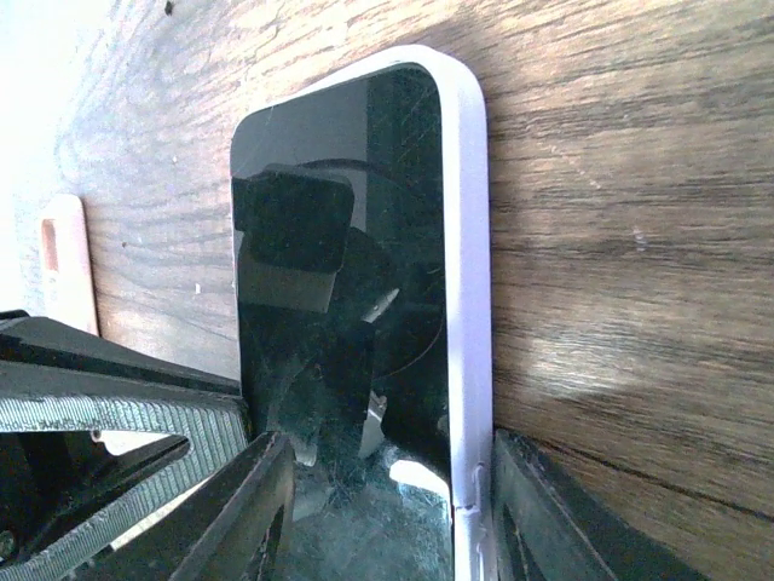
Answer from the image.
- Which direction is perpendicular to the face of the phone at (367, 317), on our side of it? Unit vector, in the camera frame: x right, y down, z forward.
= x=-0.67, y=0.07, z=-0.74
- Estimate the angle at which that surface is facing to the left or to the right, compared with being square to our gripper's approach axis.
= to the left by 44 degrees
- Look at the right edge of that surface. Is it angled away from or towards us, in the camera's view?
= towards us
